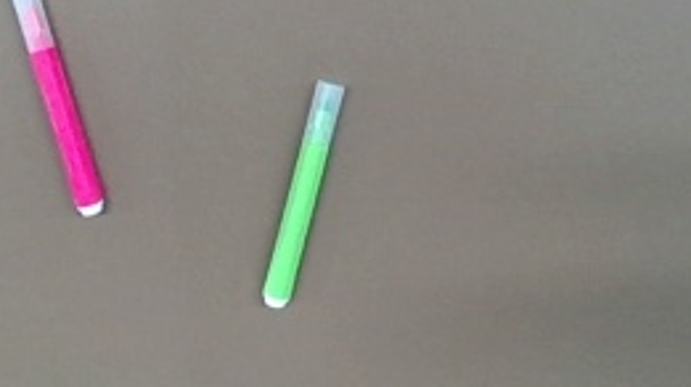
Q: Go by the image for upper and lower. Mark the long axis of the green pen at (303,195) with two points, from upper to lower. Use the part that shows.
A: (331,83) and (274,307)
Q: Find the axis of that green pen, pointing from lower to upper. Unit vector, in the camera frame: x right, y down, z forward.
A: x=0.25, y=-0.94, z=-0.22
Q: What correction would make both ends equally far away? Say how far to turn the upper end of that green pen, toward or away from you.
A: turn it away from me by 14 degrees
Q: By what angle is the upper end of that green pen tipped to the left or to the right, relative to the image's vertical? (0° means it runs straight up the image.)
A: to the right by 14 degrees
